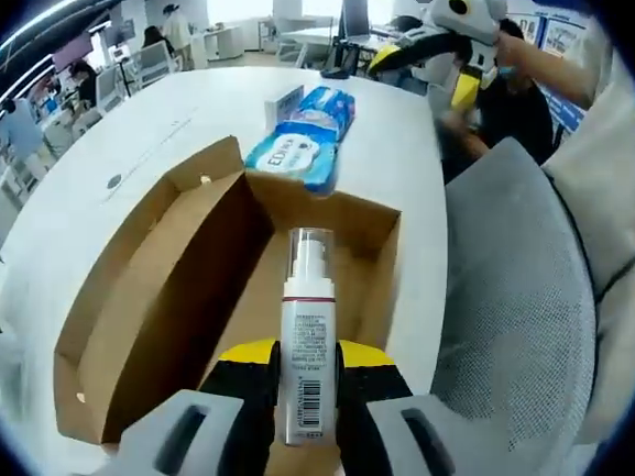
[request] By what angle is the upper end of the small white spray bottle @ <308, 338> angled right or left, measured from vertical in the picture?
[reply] Right by 1 degree.
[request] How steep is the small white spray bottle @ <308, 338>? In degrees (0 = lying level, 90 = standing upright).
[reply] 6 degrees.
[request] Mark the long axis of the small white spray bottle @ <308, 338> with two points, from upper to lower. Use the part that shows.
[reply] <309, 228> and <307, 446>
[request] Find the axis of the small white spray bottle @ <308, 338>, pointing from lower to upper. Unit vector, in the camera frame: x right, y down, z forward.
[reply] x=-0.01, y=-0.89, z=0.45
